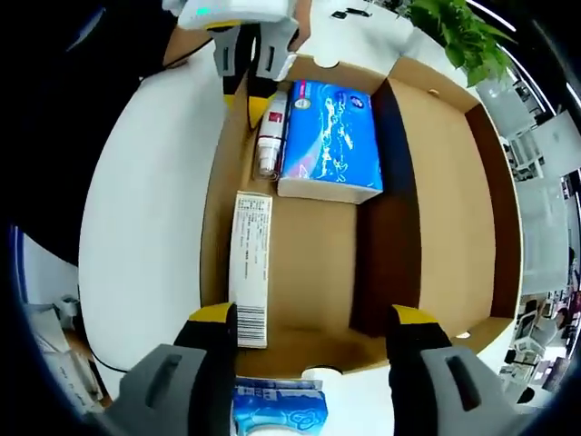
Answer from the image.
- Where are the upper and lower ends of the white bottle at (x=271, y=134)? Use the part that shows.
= (x=280, y=91) and (x=264, y=177)
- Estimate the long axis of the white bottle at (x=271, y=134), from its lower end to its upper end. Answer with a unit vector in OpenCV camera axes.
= x=0.10, y=-0.99, z=0.12
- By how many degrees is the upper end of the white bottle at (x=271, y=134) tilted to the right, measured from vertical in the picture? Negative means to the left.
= 11
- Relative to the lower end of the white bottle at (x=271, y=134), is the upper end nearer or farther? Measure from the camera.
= Farther
